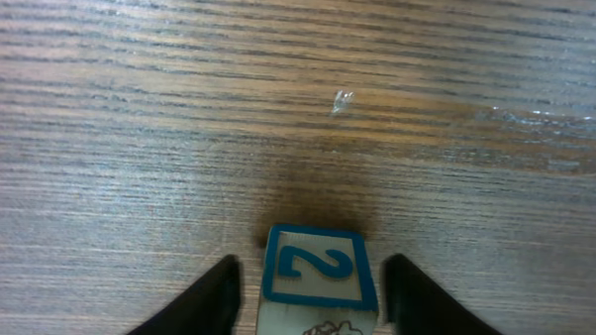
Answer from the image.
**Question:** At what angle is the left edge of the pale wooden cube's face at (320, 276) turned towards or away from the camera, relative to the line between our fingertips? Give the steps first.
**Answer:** Normal (right, down, forward): (0.09, -0.84, -0.54)
Line between the fingertips: (1.00, 0.01, -0.06)
Result: 6 deg towards

